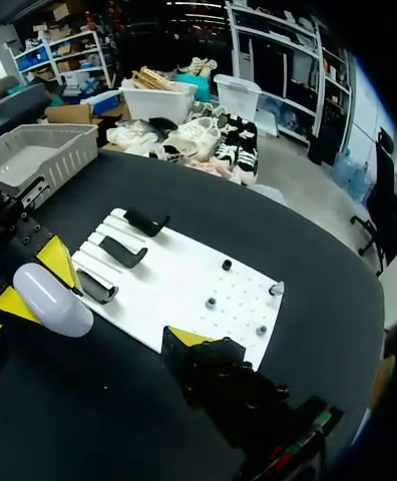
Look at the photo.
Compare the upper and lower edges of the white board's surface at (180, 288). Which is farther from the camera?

upper

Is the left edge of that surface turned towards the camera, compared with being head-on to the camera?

yes

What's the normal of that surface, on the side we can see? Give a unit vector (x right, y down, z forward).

[0.17, -0.60, -0.78]

